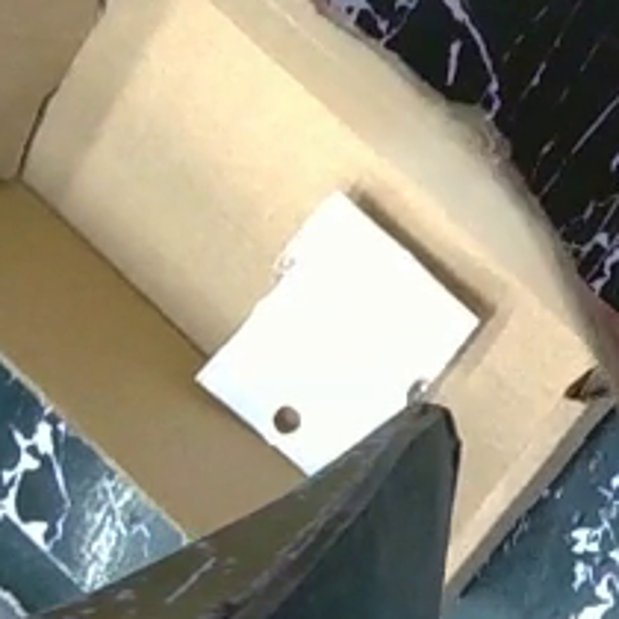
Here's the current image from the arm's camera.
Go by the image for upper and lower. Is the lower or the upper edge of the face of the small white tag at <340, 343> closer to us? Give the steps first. Normal (right, down, forward): x=-0.54, y=0.12, z=-0.84
Result: upper
